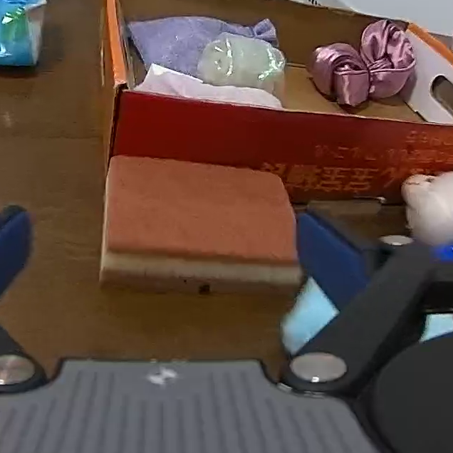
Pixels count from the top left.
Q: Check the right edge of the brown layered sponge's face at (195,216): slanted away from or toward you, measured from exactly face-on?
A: Away from me
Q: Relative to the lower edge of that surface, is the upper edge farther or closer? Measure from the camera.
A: Farther
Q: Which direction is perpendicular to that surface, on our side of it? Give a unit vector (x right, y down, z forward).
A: x=0.26, y=-0.70, z=-0.66
